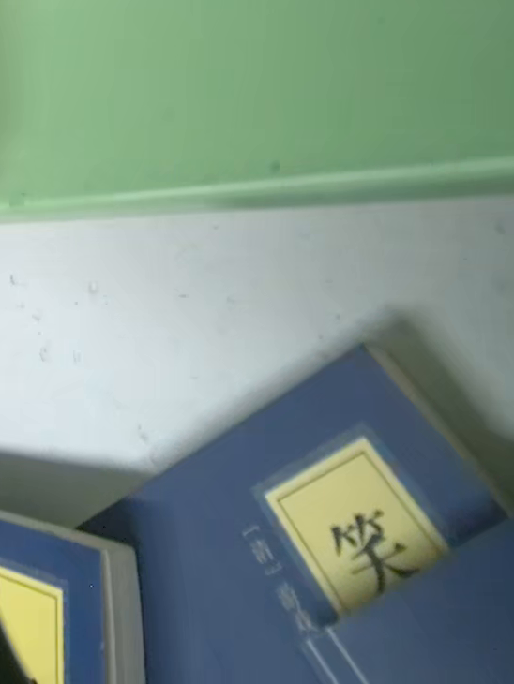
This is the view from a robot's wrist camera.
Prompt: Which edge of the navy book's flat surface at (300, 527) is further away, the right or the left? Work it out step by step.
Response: Normal (right, down, forward): (-0.41, -0.04, -0.91)
Result: left

